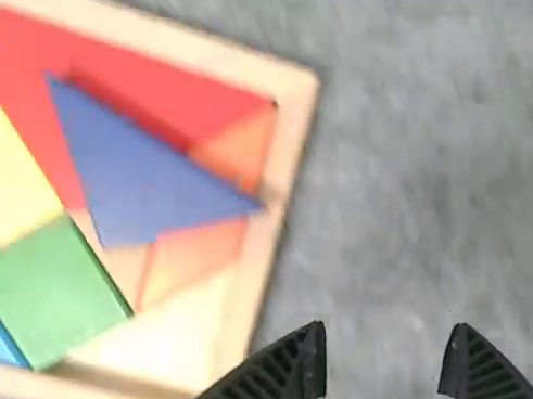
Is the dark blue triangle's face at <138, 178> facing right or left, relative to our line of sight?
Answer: Left.
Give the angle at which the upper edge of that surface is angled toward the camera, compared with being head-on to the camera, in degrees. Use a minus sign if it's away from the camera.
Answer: 4
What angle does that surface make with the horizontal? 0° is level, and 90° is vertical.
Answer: 5 deg.
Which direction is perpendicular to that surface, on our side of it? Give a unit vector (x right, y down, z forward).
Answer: x=-0.15, y=0.10, z=-0.98
